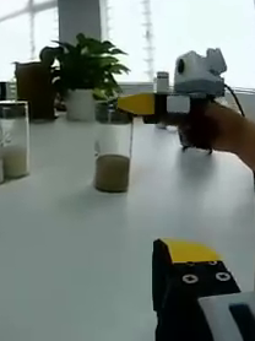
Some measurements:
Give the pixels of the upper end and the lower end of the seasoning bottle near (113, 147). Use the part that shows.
(112, 101) and (111, 192)

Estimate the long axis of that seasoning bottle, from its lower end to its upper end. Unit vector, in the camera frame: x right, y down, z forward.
(0.04, -0.94, -0.34)

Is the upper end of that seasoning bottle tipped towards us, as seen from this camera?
Yes

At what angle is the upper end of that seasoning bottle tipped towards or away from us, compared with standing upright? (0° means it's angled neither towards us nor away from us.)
Towards by 1 deg

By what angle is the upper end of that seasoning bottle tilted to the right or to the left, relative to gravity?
Left by 2 deg

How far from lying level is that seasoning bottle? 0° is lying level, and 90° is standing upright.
87 deg

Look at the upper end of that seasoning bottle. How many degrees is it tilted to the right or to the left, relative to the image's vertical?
Right by 1 deg

